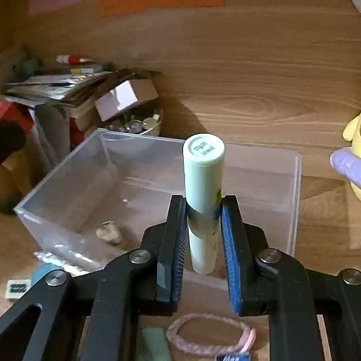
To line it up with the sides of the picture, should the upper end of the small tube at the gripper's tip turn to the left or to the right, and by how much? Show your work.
Ends: upper (205, 134); lower (202, 274)
Result: Turn it 1° to the left
